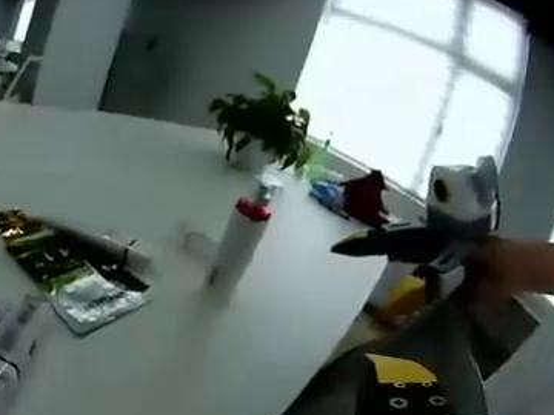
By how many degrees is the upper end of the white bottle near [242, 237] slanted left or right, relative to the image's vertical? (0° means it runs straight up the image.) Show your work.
Ends: upper [264, 184]; lower [217, 288]
Result: Right by 24°.
